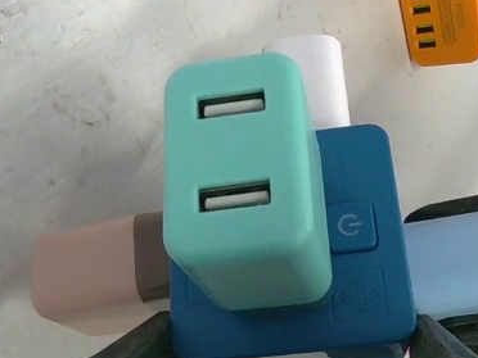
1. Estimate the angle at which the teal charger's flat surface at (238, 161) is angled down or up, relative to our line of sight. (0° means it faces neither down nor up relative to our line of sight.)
25 degrees up.
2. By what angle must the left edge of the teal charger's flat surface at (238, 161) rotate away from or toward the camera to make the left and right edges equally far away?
Turn it 7 degrees toward the camera.
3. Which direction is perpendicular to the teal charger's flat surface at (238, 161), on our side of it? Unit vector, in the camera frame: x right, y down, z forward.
[-0.12, -0.39, -0.91]
